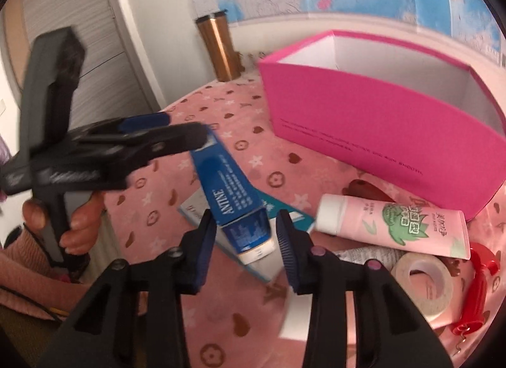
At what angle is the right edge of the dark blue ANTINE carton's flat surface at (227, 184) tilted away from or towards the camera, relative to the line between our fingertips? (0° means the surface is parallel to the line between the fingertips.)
13° towards
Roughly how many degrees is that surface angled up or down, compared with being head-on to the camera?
41° up
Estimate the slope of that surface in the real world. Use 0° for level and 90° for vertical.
1°
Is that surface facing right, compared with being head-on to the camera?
nope
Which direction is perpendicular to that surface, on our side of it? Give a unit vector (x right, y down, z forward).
[-0.19, -0.64, -0.75]
